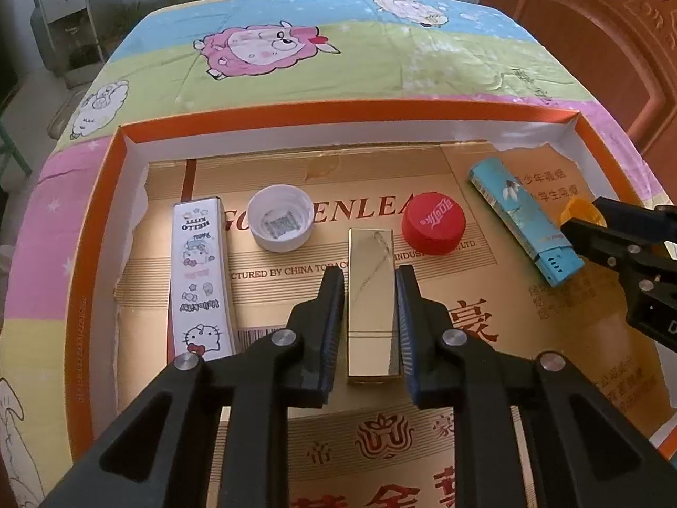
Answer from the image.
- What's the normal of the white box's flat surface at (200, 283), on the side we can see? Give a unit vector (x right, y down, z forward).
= (0.03, -0.49, -0.87)
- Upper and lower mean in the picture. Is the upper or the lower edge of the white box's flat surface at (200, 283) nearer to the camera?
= Lower.
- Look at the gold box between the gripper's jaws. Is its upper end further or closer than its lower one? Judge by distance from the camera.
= Further.
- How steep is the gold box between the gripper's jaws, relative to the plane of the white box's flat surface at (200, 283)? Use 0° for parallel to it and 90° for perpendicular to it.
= 1°.
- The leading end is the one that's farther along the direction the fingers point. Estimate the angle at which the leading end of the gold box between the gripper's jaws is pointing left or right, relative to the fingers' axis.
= Left by 3°.
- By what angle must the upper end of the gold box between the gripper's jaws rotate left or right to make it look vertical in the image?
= Turn it right by 3°.
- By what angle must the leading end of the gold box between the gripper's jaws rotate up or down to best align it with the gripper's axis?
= Turn it down by 35°.
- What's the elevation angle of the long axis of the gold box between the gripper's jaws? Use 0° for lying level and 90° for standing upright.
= 1°.
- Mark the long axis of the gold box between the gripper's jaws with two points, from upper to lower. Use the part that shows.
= (368, 227) and (375, 381)
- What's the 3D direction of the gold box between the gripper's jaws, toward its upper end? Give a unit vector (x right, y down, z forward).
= (0.02, -0.88, 0.48)
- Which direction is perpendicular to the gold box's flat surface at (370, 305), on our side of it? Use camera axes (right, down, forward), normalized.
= (-0.03, -0.48, -0.87)
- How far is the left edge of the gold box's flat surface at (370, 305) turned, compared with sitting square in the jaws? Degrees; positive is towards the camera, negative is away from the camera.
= 2
